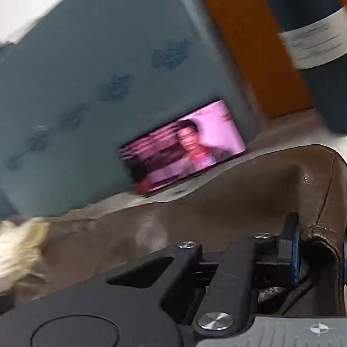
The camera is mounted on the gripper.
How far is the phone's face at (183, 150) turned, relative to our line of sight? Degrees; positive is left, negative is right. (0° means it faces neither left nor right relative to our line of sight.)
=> 23
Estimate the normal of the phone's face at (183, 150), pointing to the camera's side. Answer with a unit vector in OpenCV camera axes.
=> [-0.40, 0.30, -0.86]
